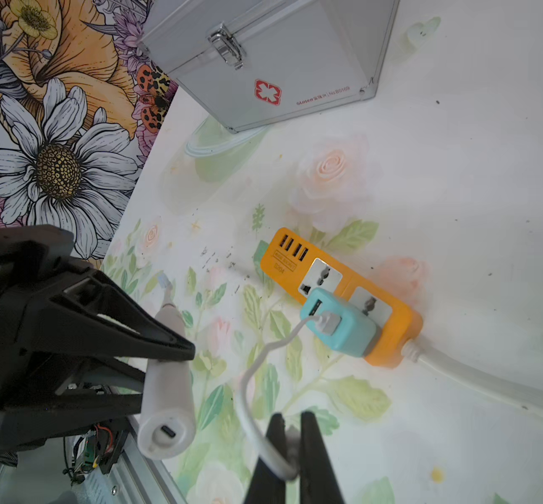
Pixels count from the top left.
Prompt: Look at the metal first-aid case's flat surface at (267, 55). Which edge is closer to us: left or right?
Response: the right edge

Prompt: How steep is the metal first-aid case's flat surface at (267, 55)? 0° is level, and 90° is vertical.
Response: 89°

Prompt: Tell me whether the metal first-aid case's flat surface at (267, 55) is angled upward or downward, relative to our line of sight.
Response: downward

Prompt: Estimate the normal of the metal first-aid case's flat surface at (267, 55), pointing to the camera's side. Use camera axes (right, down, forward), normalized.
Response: [-0.29, 0.94, -0.20]

